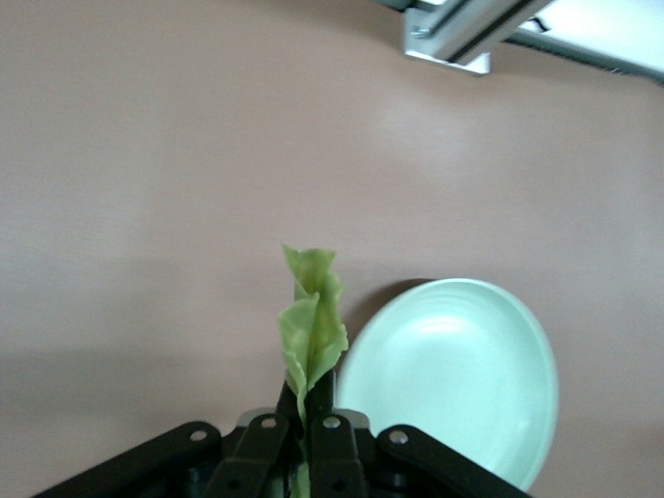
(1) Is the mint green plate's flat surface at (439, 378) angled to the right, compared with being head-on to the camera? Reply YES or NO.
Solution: YES
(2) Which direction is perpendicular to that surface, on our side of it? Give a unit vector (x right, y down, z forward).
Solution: (0.30, -0.02, -0.96)
